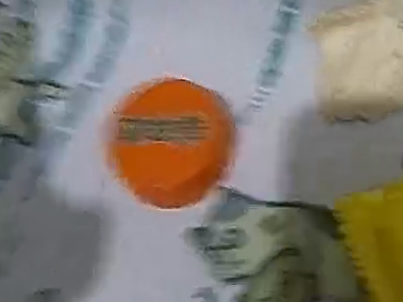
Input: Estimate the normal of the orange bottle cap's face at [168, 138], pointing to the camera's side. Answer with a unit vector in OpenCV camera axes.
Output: (-0.27, -0.35, -0.90)
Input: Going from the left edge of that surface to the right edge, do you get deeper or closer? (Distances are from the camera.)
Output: Closer.
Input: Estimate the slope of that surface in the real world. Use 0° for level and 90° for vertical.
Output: 2°.
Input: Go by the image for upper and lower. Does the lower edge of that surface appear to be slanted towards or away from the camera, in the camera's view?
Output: Towards the camera.
